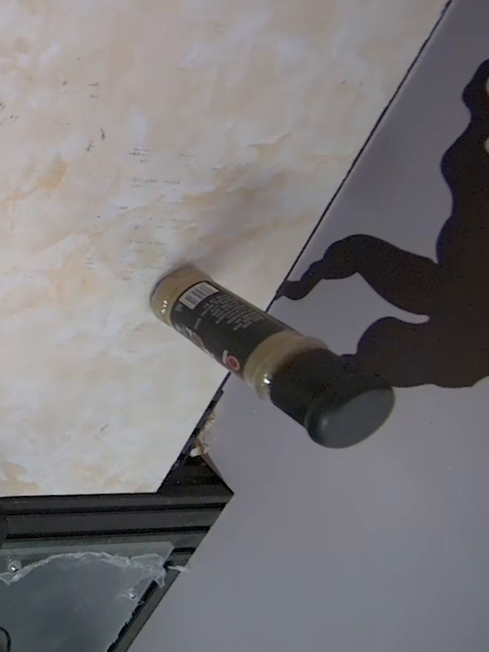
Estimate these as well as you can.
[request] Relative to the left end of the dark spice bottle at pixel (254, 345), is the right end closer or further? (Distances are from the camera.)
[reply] Closer
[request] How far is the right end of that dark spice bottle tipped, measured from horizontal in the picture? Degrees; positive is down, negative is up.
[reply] 35
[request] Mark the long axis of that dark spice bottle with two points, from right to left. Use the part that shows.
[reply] (375, 430) and (161, 279)
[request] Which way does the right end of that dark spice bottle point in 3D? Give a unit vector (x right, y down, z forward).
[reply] x=0.68, y=0.54, z=-0.50
